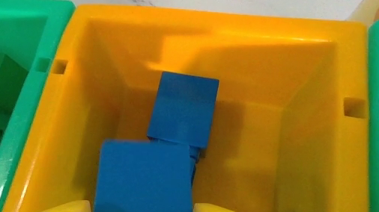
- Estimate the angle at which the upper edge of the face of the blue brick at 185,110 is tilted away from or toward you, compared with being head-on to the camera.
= Away by 18°
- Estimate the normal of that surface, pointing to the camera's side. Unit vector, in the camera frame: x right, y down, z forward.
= (0.00, -0.33, -0.94)
